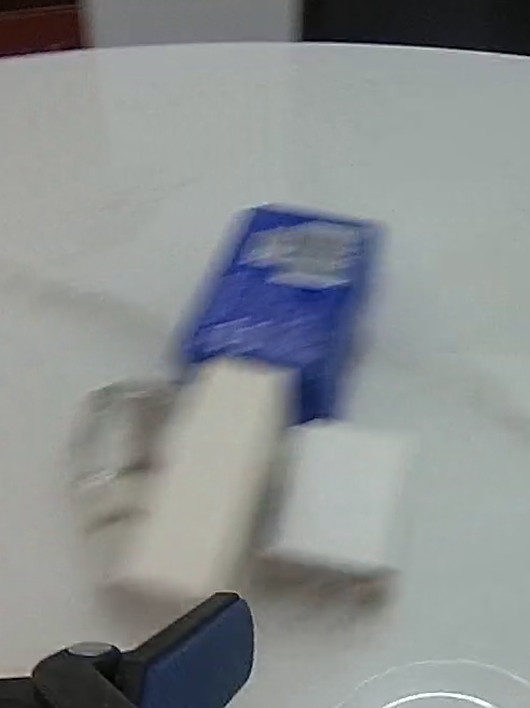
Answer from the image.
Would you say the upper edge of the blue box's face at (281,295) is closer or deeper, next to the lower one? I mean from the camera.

Deeper

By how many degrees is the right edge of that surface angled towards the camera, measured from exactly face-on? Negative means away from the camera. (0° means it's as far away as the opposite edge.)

3

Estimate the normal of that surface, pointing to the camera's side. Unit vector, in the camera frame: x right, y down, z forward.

x=-0.07, y=-0.66, z=-0.75

